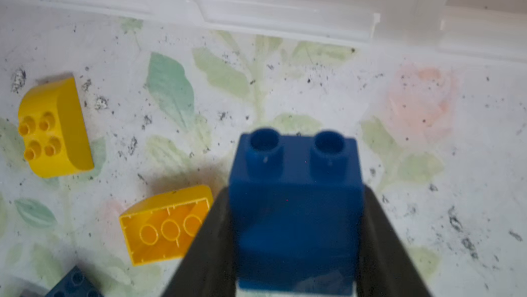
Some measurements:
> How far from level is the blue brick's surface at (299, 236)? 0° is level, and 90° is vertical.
9 degrees
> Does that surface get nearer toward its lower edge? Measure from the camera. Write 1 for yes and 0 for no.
0
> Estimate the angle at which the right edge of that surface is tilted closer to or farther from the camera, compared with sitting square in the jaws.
closer by 4 degrees
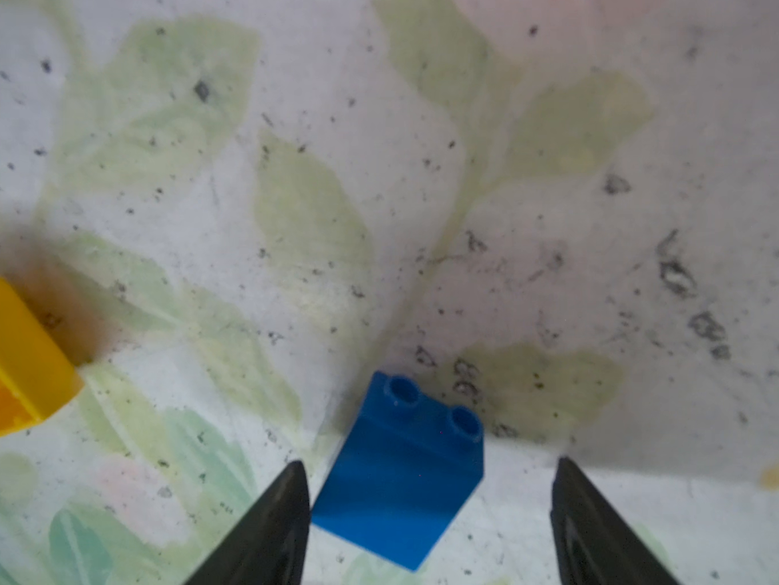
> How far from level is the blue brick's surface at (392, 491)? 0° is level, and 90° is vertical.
2 degrees
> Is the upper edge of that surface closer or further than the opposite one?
closer
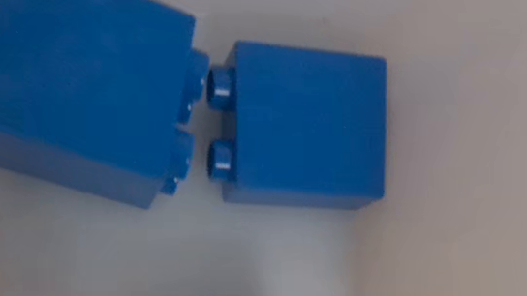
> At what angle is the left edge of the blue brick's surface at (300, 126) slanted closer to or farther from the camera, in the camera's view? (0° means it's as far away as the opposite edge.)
closer by 19 degrees
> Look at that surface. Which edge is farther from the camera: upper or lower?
upper
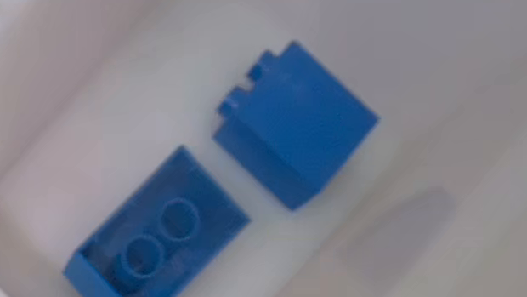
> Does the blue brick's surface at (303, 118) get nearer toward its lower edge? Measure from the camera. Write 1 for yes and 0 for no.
1
